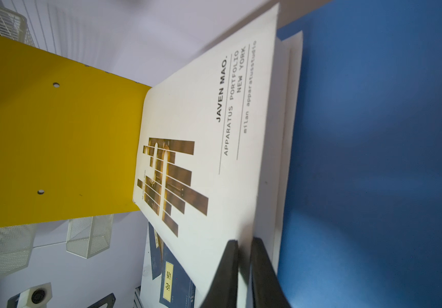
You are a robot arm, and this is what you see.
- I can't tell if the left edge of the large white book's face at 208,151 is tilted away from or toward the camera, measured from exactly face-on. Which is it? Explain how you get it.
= Normal (right, down, forward): x=-0.81, y=-0.08, z=-0.58
Result: Away from the camera.
